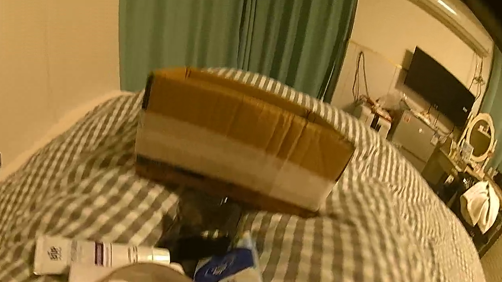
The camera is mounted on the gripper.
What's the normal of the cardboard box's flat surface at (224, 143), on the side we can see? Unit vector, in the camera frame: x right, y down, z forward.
x=0.03, y=0.33, z=-0.94

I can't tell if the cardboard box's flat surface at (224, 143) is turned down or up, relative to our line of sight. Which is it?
Down

